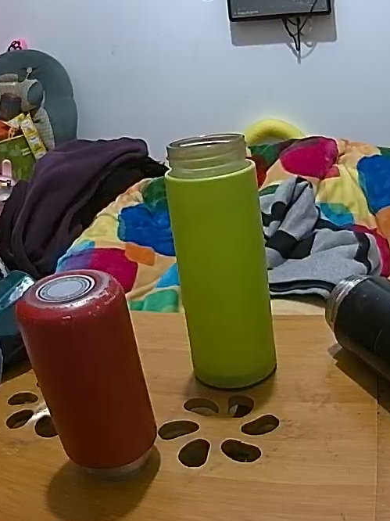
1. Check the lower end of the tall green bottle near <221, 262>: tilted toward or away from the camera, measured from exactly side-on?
away
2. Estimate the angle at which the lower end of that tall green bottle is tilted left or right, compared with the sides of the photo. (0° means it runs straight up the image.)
right by 8 deg
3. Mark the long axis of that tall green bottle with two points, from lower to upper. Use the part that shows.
<239, 387> and <203, 136>
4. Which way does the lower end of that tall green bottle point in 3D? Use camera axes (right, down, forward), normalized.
(0.15, 0.92, 0.37)
